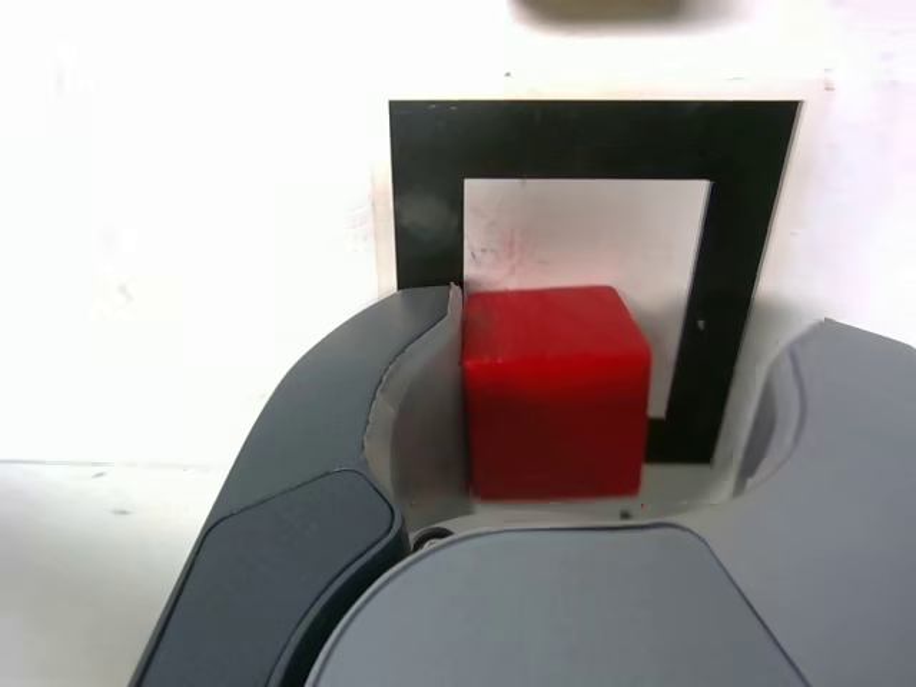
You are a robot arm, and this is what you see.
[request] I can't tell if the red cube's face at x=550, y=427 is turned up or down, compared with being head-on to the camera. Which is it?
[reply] Down
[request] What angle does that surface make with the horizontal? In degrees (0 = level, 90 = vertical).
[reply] 3 deg
